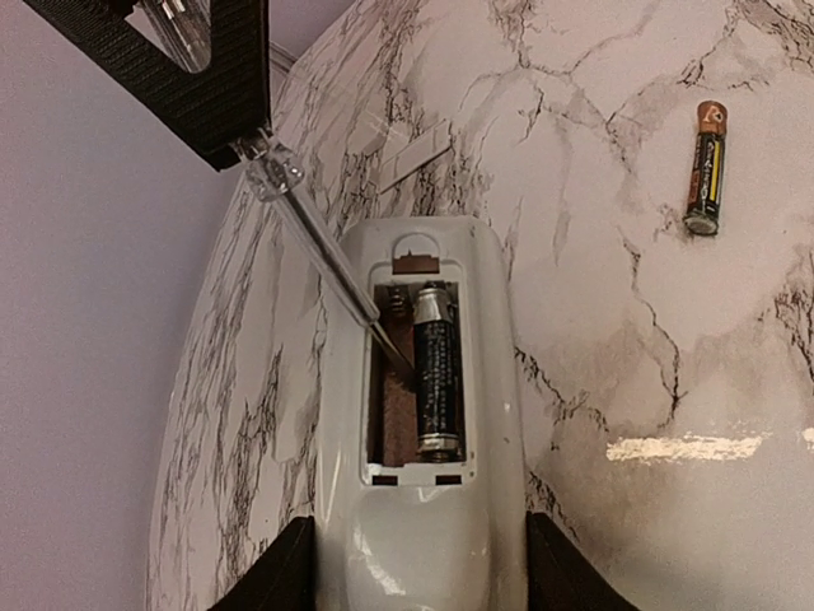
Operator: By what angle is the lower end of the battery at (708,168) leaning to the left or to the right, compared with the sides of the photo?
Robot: Left by 5 deg
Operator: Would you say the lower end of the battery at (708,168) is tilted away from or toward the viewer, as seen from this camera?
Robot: Toward
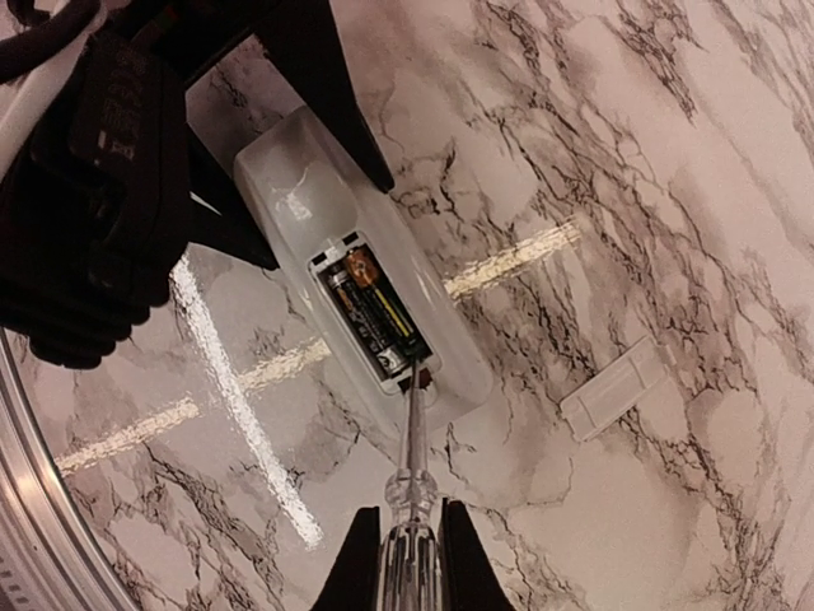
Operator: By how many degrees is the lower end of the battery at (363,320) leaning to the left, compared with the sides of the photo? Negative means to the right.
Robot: -33
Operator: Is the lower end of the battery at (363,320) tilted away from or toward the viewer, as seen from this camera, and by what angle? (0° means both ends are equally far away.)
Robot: Away by 2 deg
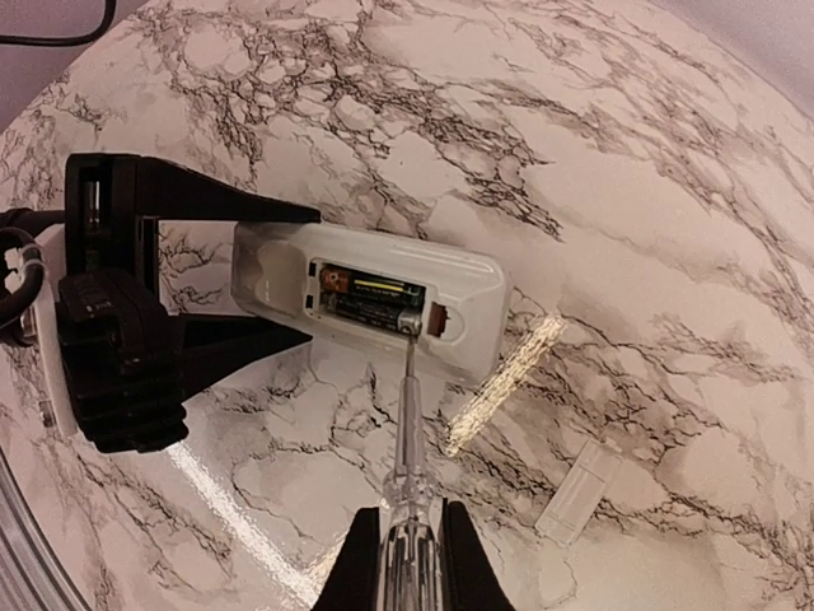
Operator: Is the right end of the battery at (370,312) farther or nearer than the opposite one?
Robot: Nearer
